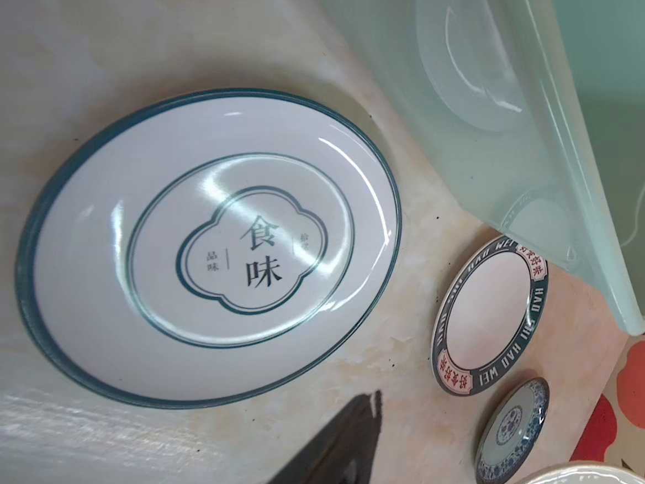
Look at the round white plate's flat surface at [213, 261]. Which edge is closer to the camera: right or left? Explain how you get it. Normal (right, down, forward): x=0.34, y=0.32, z=-0.89
Result: The left edge
